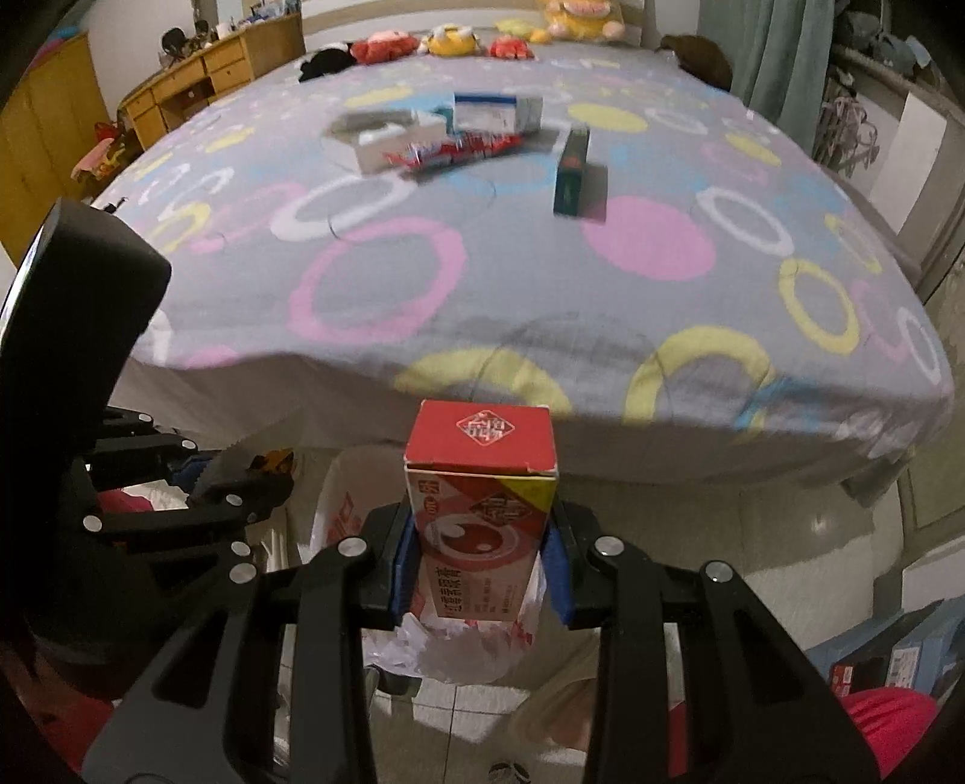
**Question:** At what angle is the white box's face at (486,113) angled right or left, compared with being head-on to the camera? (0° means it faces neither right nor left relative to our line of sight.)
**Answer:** left by 24 deg

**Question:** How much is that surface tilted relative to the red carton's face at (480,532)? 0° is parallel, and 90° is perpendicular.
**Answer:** 25 deg

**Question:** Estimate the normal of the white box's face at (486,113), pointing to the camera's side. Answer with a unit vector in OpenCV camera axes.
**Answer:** x=-0.41, y=0.67, z=-0.62

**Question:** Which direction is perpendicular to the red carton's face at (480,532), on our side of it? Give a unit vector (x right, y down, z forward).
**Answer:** x=-0.07, y=0.54, z=-0.84

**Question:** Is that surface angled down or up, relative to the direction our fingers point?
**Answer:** down

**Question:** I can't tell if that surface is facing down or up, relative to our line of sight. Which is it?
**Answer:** down

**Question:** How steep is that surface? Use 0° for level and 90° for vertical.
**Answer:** 63 deg

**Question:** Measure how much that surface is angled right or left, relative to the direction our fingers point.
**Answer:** left by 4 deg

